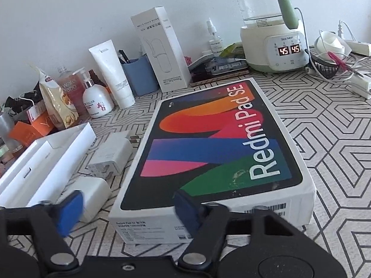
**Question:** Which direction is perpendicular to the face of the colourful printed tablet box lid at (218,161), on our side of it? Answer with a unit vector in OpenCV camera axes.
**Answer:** [-0.28, -0.82, -0.49]

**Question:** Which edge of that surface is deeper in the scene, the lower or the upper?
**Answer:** The upper edge.

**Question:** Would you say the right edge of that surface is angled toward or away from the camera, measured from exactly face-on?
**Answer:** Toward the camera.

